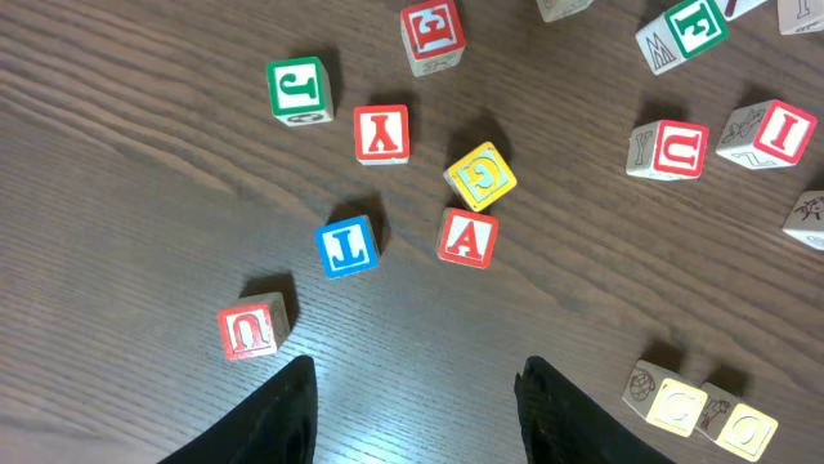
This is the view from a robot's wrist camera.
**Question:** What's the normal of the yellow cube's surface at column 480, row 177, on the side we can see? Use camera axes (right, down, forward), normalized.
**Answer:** (0.01, 0.08, -1.00)

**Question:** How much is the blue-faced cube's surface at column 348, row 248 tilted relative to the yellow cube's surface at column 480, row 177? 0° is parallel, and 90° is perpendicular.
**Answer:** 0°.

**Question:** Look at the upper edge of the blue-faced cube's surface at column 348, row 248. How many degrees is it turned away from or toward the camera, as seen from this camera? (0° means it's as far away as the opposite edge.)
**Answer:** 7° toward the camera.

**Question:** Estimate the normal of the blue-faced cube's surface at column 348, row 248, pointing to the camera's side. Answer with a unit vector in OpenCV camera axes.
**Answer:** (0.01, 0.08, -1.00)

